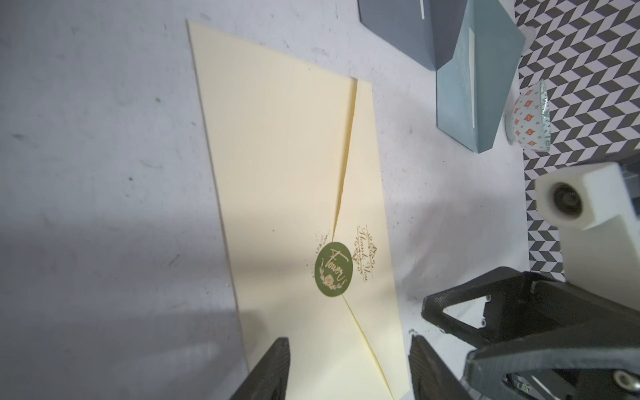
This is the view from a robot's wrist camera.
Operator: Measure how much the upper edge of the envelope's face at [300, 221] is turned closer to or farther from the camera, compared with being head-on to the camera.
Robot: Farther from the camera by 2 degrees
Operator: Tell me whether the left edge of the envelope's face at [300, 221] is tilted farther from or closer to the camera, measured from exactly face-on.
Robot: Closer to the camera
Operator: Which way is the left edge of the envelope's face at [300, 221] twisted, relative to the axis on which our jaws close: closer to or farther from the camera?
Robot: Closer to the camera
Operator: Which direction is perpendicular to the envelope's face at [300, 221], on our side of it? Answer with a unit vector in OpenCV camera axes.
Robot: [0.60, -0.09, -0.80]
